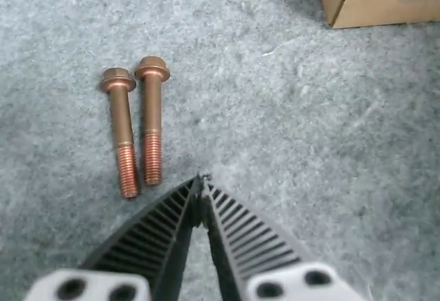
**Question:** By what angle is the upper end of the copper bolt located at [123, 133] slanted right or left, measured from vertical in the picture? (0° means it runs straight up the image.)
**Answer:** Left by 6 degrees.

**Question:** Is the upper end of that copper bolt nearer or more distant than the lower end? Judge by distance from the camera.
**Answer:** More distant.

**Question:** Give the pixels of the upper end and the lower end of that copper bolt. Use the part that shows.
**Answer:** [115, 67] and [130, 198]

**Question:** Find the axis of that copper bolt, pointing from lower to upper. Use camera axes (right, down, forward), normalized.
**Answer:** (-0.19, -0.95, 0.25)

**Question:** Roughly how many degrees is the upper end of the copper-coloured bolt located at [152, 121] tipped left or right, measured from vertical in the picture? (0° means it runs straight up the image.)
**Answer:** 0 degrees.

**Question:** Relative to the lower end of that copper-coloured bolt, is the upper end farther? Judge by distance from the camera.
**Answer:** Yes.

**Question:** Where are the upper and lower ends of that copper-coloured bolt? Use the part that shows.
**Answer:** [152, 56] and [153, 185]

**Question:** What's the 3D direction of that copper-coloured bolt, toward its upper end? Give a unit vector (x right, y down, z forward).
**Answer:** (-0.07, -0.97, 0.24)

